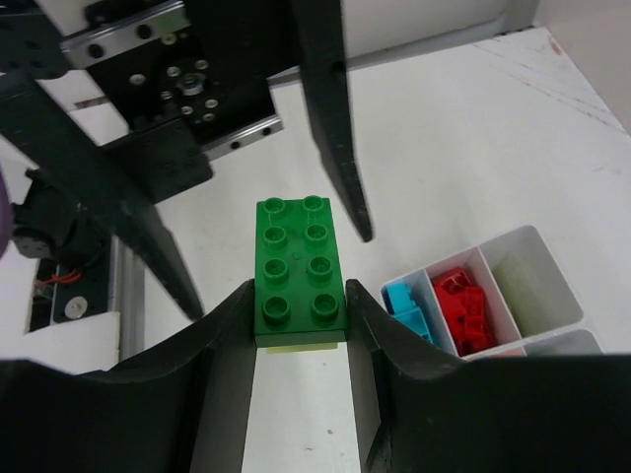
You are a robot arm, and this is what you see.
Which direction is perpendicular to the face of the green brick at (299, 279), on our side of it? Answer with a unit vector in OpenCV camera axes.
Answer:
(-0.03, -0.67, -0.74)
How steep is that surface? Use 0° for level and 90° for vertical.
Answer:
16 degrees
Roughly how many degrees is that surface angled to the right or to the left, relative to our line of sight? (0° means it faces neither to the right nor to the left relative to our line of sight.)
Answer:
Left by 5 degrees
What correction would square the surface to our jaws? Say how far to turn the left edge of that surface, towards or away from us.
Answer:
Turn it towards us by 1 degree
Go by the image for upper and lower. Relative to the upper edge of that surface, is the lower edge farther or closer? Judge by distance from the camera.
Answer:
Closer
